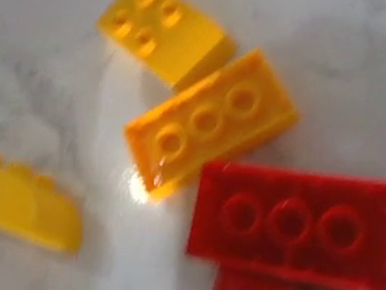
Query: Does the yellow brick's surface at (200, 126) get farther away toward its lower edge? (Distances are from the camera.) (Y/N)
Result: N
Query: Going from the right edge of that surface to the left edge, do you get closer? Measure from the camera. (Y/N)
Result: N
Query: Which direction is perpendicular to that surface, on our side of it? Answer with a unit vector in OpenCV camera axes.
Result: x=-0.37, y=-0.31, z=-0.88
